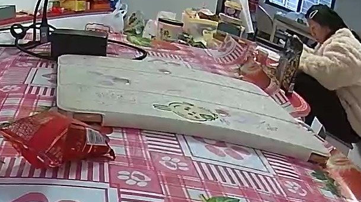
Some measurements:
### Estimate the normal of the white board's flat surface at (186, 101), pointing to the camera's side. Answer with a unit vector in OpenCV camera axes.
(0.21, -0.93, -0.31)

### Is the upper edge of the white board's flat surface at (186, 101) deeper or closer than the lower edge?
deeper

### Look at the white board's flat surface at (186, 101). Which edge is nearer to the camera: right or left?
the left edge

